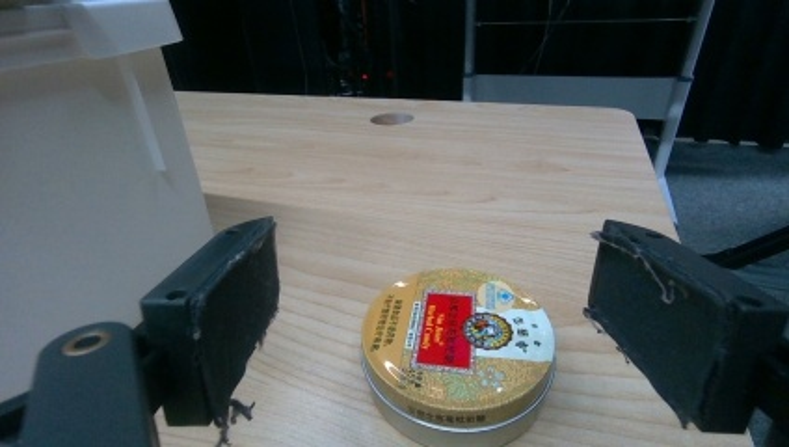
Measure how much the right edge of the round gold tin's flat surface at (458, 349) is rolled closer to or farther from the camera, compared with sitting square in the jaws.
closer to the camera by 5 deg
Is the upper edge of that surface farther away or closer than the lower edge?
farther away
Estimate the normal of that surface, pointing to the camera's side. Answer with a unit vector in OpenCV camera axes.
(-0.07, -0.85, -0.53)
